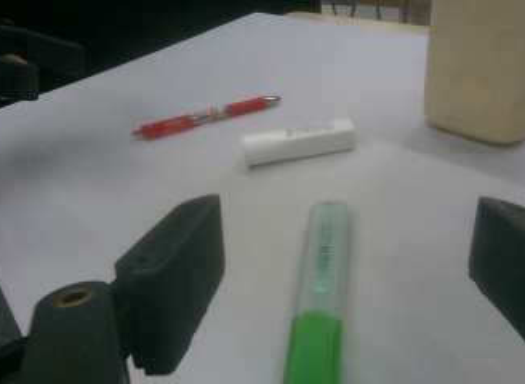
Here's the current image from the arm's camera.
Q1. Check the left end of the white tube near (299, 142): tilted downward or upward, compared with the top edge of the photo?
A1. down

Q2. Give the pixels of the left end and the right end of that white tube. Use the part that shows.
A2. (243, 150) and (354, 134)

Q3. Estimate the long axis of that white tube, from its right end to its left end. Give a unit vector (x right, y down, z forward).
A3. [-0.99, 0.16, 0.03]

